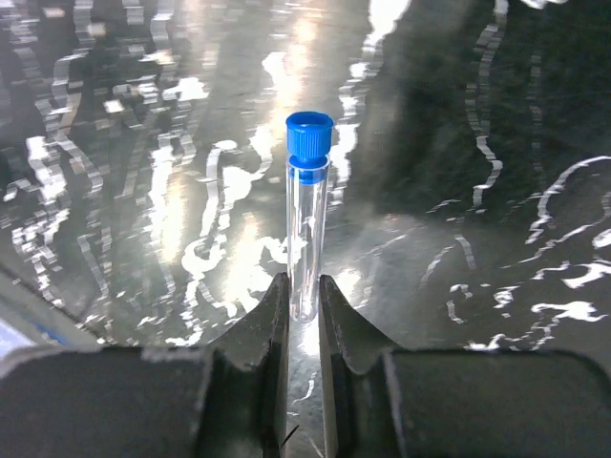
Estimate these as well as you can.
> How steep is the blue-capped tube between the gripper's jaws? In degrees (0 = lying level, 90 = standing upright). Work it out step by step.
Ends: upper x=310, y=111; lower x=304, y=322
Axis, lower to upper (right, down, forward): x=0.02, y=-0.69, z=-0.73
Up: x=-0.42, y=0.50, z=-0.76
Result: 12°
